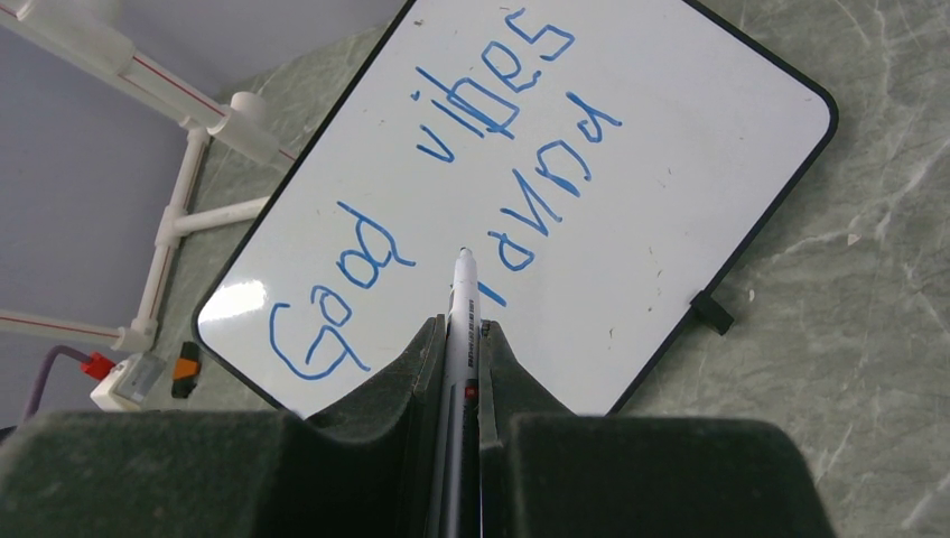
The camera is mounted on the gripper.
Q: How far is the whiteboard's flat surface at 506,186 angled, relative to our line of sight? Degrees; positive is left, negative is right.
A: 2
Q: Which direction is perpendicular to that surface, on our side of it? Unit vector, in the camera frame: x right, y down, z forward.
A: x=-0.11, y=0.03, z=-0.99
